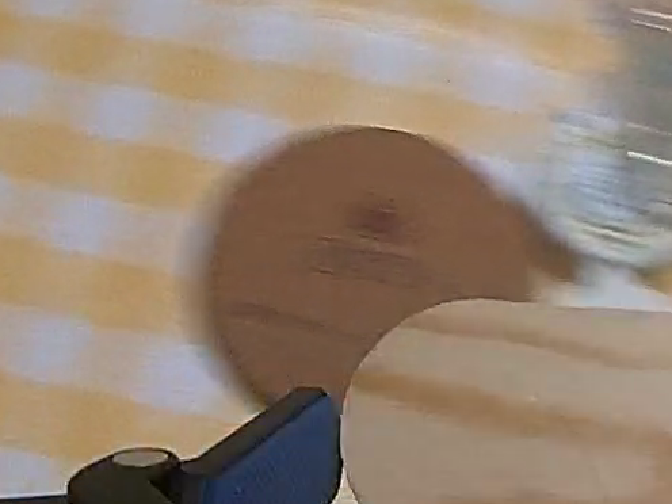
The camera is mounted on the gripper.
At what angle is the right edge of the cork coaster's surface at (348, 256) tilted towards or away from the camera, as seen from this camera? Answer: away by 3 deg
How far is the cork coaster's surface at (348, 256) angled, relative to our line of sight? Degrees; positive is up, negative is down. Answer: 30
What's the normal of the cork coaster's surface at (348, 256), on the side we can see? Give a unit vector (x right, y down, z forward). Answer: [0.03, -0.51, -0.86]
